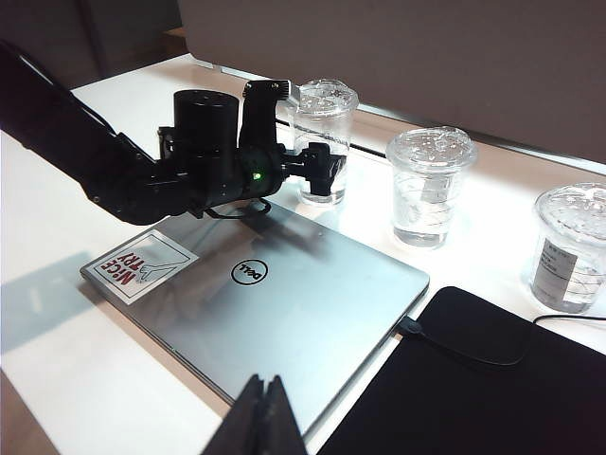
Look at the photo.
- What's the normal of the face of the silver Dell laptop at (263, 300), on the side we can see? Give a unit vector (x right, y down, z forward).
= [-0.06, -0.79, -0.61]
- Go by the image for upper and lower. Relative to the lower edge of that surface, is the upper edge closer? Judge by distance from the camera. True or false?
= false
